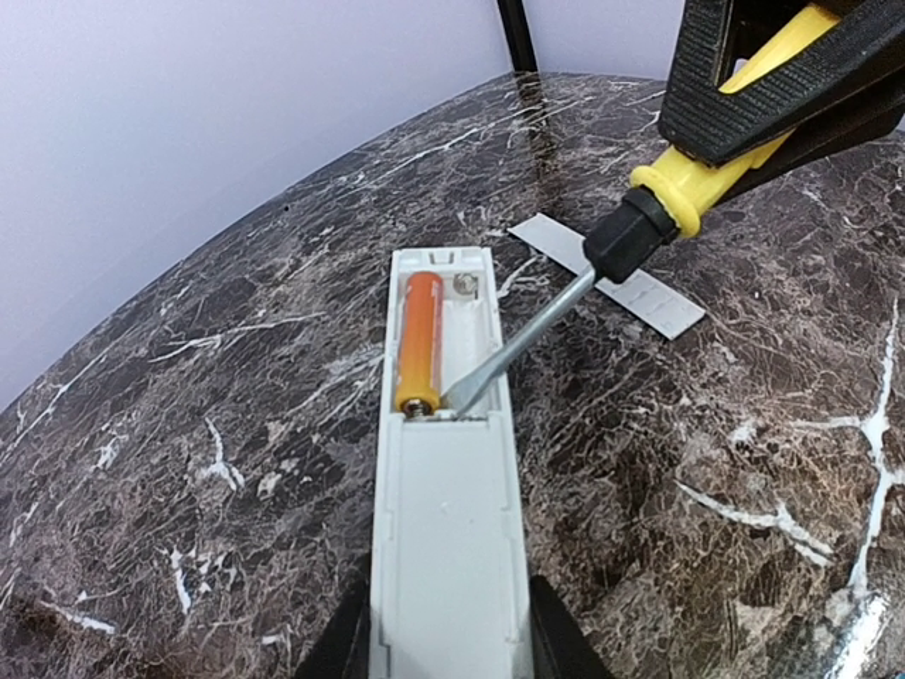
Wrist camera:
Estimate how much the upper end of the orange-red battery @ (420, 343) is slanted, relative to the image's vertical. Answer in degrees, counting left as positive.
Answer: -5
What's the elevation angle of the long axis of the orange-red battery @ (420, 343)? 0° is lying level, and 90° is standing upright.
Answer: 6°
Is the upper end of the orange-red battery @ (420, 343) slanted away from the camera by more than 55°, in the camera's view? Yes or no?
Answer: no
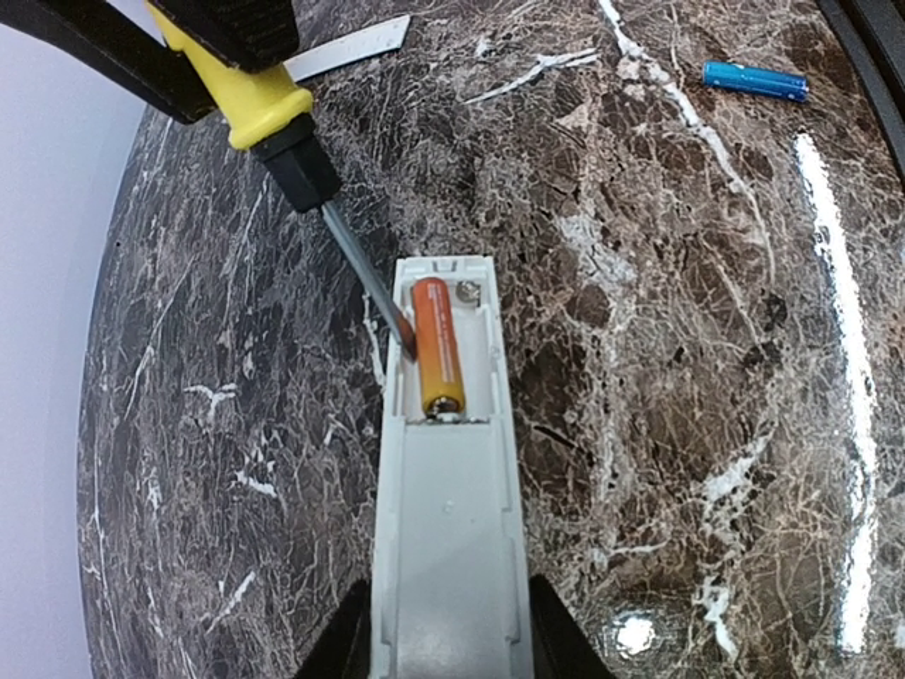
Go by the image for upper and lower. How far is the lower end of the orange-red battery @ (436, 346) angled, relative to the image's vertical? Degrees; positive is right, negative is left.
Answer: 8
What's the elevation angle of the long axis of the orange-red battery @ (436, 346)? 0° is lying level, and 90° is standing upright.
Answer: 20°
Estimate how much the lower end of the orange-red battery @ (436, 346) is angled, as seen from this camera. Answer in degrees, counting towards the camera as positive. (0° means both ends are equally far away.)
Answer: 42
